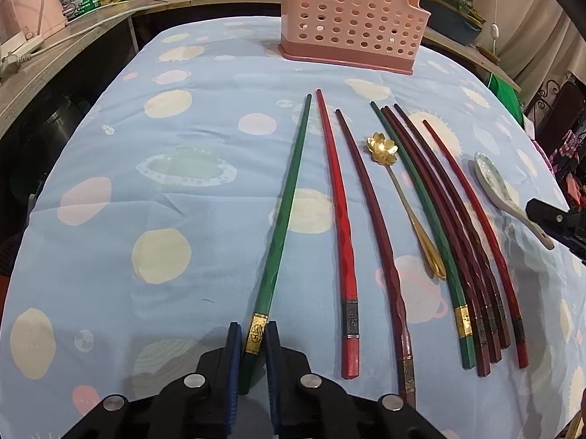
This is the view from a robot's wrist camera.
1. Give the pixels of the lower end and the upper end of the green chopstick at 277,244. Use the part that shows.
240,394 and 309,93
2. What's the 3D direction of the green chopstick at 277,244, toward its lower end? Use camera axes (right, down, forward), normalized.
[-0.17, 0.82, -0.55]
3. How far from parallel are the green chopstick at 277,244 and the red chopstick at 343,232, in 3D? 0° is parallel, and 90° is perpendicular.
10 degrees
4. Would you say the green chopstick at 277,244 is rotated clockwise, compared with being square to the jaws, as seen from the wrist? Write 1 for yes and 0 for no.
1
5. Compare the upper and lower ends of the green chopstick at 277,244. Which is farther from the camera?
upper
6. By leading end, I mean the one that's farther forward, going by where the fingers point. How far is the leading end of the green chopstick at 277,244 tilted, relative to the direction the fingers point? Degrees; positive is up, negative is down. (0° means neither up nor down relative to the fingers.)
51
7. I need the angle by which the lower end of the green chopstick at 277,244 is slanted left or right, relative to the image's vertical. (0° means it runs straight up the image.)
left by 13 degrees
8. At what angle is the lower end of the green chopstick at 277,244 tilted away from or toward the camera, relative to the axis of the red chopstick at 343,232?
toward by 1 degree
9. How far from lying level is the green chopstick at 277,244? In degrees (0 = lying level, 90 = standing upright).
1 degree
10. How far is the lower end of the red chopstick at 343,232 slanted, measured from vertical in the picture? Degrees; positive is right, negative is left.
6
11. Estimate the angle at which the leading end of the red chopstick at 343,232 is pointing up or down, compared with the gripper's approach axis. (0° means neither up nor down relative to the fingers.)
up by 51 degrees
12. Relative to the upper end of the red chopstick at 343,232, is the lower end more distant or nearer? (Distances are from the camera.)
nearer
